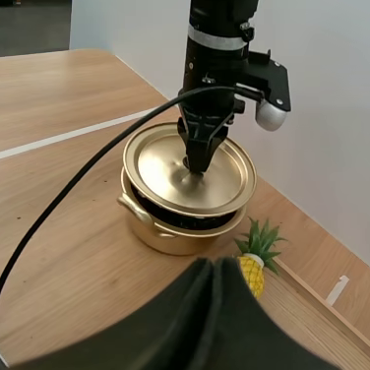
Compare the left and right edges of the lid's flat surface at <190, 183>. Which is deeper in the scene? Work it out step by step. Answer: Normal (right, down, forward): (0.28, -0.66, -0.69)
Result: Right
